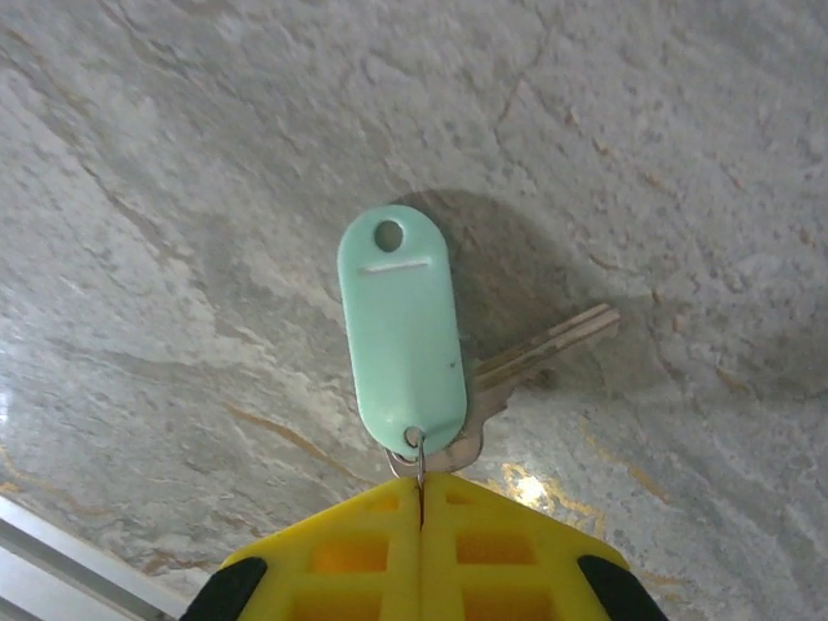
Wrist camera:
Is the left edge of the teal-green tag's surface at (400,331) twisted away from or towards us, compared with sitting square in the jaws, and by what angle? 4° away.
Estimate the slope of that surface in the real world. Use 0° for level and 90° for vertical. 13°.
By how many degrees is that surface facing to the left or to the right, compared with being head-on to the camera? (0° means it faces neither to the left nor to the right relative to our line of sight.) 5° left.
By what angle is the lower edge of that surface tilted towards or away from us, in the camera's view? 7° away.
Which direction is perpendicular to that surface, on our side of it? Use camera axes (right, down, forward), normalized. x=-0.07, y=0.09, z=-0.99
